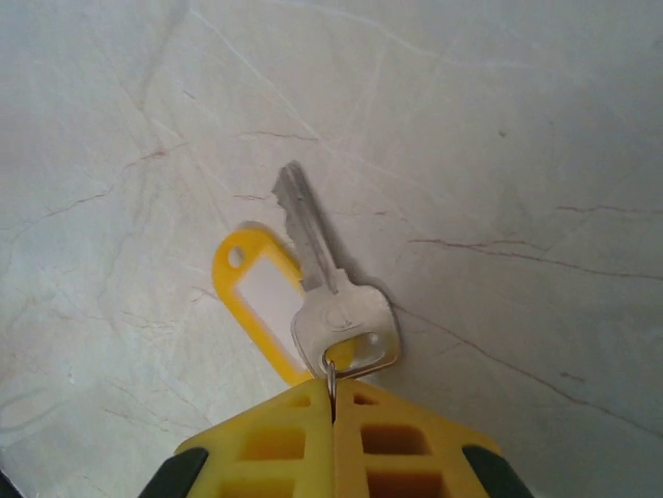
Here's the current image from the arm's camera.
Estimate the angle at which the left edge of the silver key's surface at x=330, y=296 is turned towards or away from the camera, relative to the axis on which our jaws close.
Away from the camera by 25 degrees
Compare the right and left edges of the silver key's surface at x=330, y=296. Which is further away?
The left edge
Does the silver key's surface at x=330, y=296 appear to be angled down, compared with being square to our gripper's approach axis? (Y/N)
N
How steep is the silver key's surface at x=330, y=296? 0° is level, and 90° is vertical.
13 degrees
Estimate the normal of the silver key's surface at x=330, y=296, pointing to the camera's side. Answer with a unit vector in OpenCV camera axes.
(-0.43, 0.06, -0.90)
